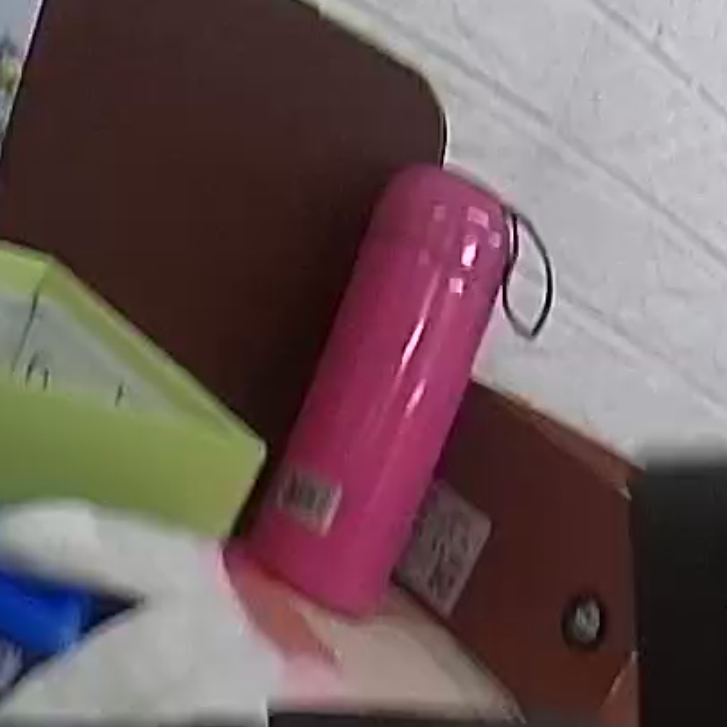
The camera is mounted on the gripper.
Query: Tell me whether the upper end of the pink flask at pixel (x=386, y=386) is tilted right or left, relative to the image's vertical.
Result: right
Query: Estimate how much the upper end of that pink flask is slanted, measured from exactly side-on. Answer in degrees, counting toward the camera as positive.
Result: -5
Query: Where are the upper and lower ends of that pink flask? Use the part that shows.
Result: (x=456, y=174) and (x=305, y=595)
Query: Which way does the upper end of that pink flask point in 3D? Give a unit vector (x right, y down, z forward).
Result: (0.38, -0.92, 0.10)
